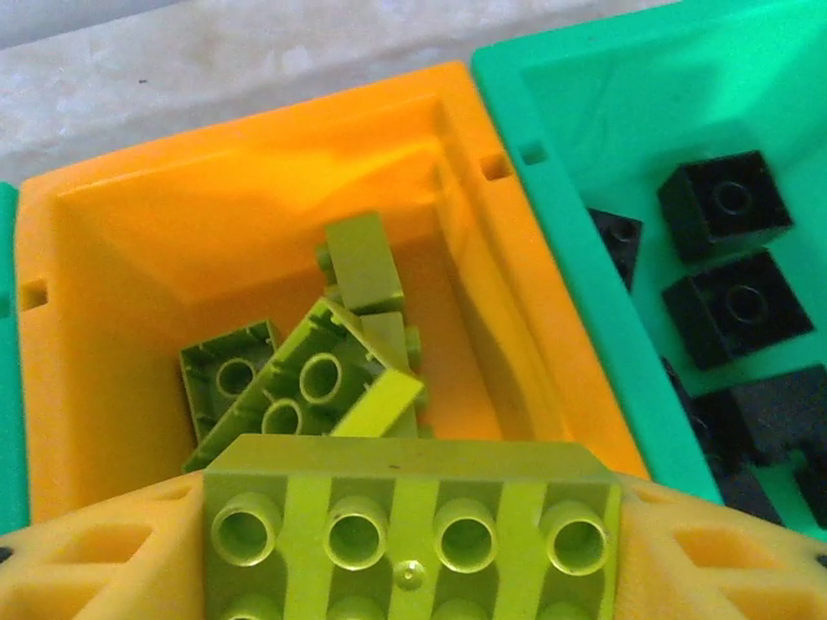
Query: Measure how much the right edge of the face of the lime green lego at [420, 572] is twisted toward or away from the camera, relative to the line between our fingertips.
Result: Toward by 1 degree
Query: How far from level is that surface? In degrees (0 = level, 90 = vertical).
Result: 22 degrees
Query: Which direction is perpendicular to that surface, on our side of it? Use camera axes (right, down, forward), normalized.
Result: x=0.00, y=0.05, z=-1.00
